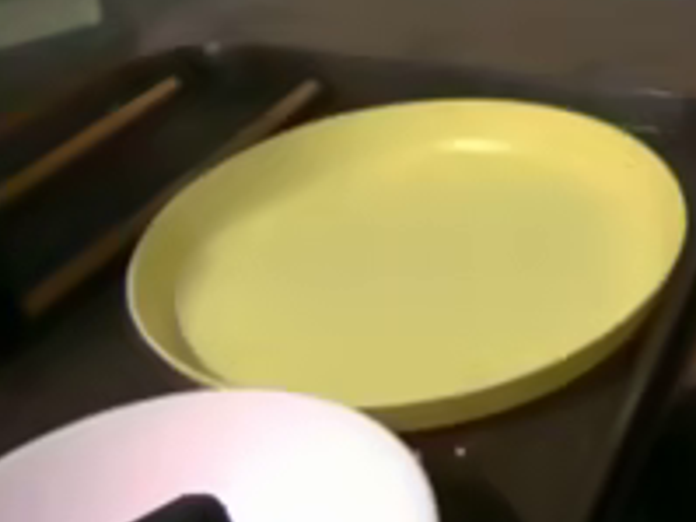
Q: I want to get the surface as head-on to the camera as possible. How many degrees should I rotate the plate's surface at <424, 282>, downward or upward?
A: turn it down by 54°
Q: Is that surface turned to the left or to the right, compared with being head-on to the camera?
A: left
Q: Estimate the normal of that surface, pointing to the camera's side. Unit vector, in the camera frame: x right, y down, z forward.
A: x=-0.17, y=-0.81, z=-0.56
